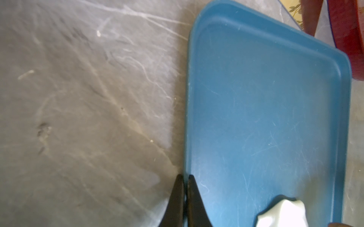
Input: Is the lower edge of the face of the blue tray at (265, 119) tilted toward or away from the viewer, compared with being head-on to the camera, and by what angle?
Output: away by 6 degrees
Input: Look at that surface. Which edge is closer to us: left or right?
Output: left
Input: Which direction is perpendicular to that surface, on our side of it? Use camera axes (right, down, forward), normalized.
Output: (0.37, 0.04, -0.93)
